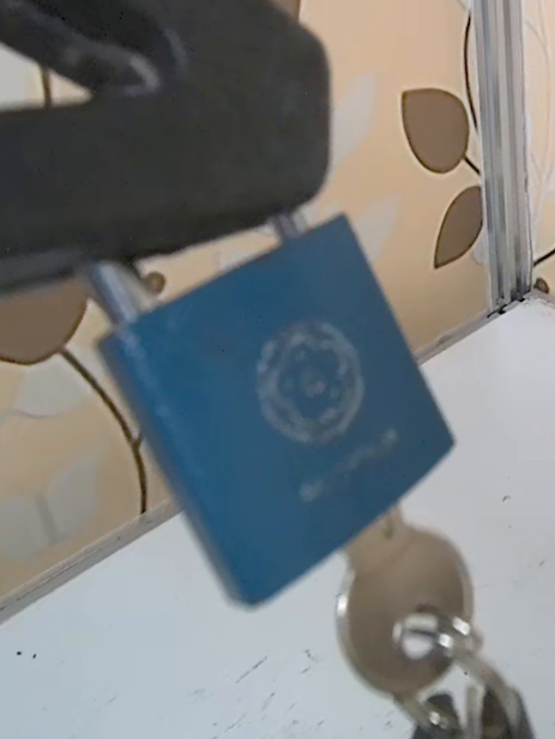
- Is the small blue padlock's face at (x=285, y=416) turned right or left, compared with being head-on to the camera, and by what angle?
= Right by 20 degrees
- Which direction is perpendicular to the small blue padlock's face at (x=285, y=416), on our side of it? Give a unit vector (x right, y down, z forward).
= (0.34, -0.08, -0.94)
